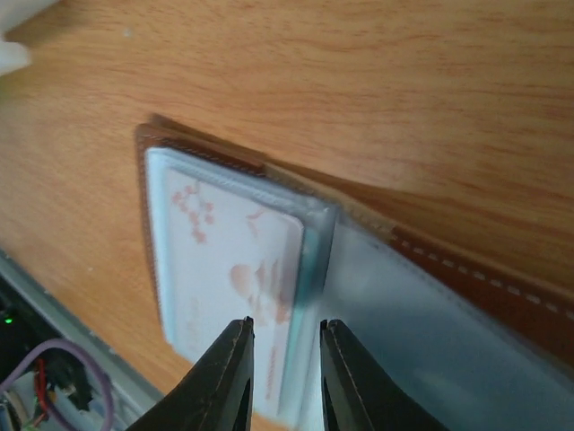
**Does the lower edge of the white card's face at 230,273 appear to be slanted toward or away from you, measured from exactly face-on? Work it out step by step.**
Normal (right, down, forward): x=-0.56, y=0.34, z=-0.76
Result: Away.

